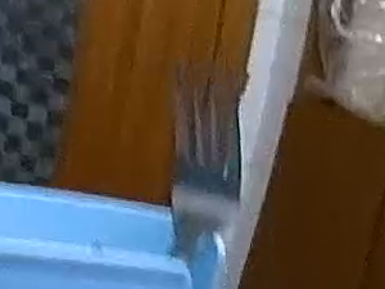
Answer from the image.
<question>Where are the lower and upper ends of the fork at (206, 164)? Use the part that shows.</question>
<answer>(198, 261) and (209, 68)</answer>
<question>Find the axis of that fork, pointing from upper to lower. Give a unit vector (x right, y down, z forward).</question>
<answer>(-0.10, 0.98, -0.16)</answer>
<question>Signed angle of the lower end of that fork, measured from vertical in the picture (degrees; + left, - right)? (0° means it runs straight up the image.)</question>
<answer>3</answer>
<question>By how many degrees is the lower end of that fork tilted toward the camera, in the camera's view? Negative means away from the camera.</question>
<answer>8</answer>
